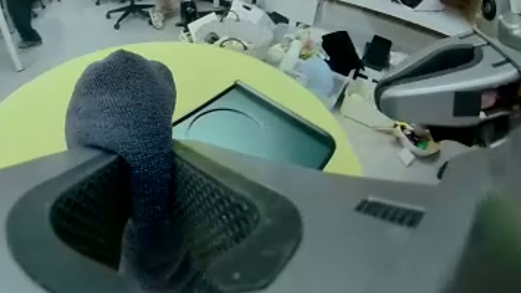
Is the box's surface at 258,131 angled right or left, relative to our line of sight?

right

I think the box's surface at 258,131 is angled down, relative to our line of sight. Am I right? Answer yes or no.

no

